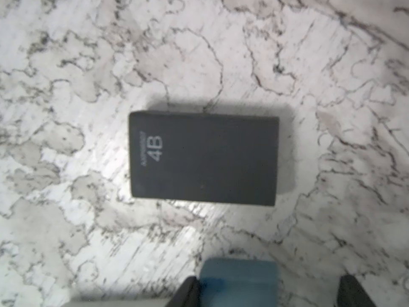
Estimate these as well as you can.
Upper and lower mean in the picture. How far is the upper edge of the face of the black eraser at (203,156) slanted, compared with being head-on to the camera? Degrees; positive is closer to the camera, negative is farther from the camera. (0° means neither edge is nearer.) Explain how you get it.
Normal (right, down, forward): [-0.24, 0.26, -0.93]
Result: 16
